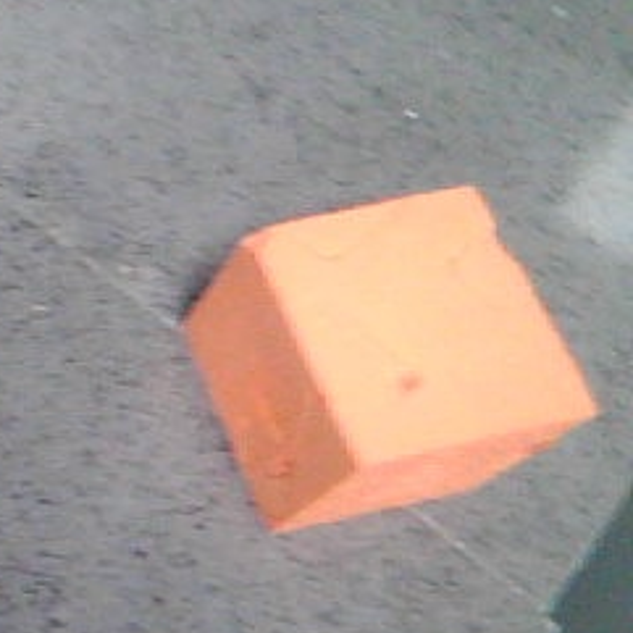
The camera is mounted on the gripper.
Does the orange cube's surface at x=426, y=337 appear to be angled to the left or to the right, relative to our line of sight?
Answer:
To the right.
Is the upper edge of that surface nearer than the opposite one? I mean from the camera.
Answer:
No.
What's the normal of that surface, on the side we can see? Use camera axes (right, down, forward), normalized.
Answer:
x=0.36, y=-0.42, z=-0.83
